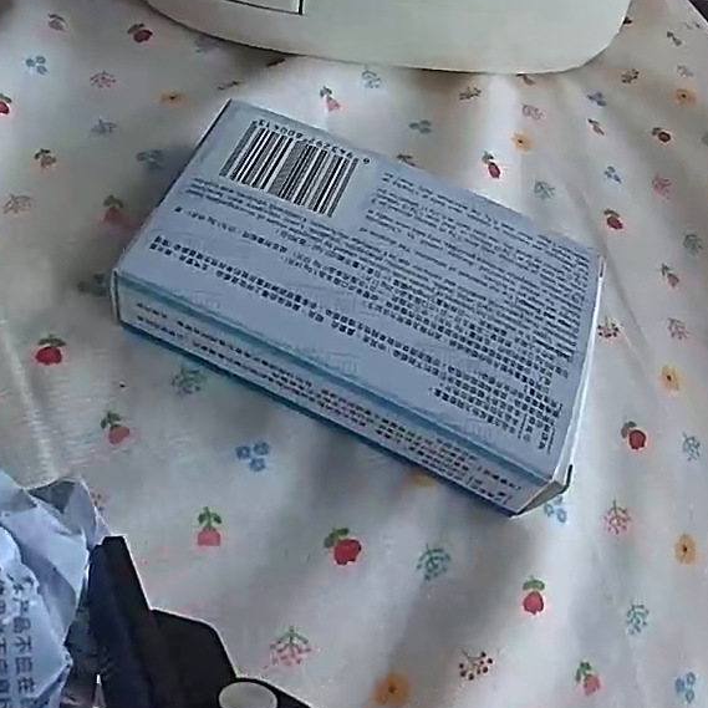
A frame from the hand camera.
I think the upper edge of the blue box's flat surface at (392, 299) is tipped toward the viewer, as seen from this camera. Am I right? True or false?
false
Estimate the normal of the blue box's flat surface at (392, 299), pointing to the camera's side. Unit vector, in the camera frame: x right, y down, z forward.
(0.20, -0.50, -0.85)
